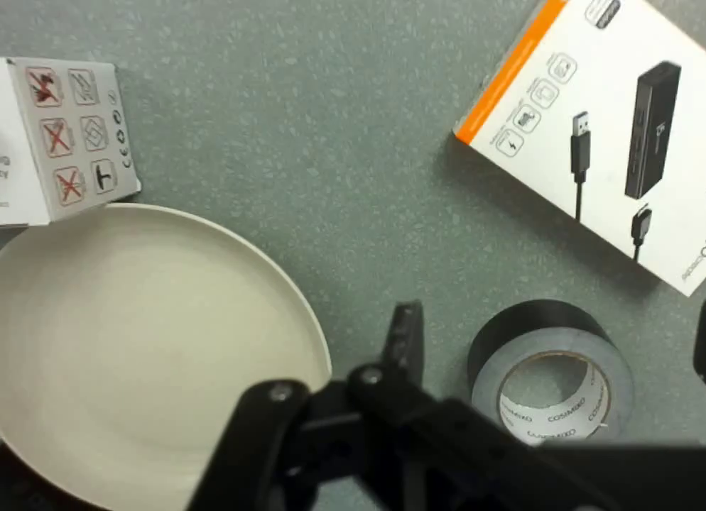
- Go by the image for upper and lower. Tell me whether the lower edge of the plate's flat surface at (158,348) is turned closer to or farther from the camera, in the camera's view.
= farther from the camera
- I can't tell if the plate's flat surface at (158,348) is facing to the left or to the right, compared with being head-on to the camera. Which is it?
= to the left
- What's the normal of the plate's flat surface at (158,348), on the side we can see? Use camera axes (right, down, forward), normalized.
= x=-0.15, y=0.29, z=-0.94
